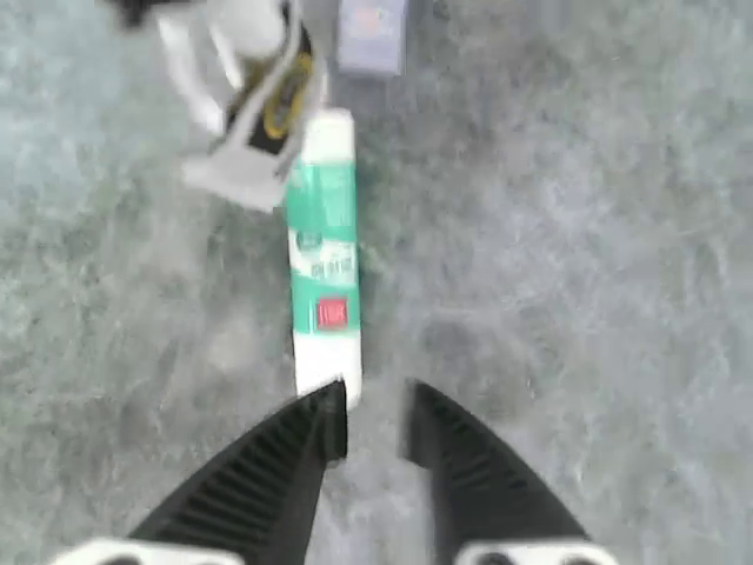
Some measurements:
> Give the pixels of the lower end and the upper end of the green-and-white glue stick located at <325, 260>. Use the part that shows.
<330, 408> and <320, 108>
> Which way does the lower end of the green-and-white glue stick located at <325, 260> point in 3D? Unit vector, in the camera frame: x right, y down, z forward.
(0.01, 0.98, 0.20)
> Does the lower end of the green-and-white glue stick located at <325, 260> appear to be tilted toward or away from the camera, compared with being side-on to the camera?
Away from the camera
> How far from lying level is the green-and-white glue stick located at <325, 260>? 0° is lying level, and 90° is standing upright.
2 degrees
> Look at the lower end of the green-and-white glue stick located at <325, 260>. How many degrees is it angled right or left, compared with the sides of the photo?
2 degrees right
